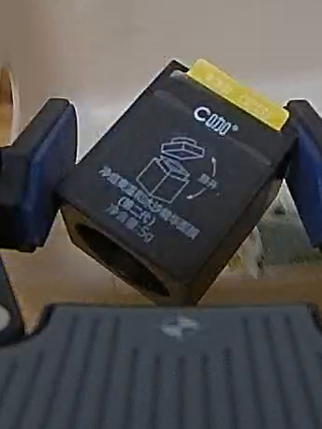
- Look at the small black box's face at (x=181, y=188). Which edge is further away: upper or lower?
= Upper.
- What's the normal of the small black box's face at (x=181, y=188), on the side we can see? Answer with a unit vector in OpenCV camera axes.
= (0.02, -0.29, -0.96)
